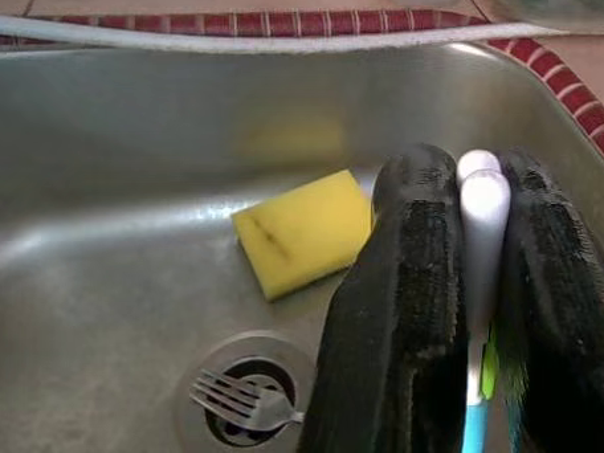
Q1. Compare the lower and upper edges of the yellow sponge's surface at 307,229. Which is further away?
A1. Upper

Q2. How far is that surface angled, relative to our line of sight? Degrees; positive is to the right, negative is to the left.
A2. 0

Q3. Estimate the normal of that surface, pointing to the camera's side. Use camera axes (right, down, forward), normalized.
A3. x=-0.01, y=-0.47, z=-0.88

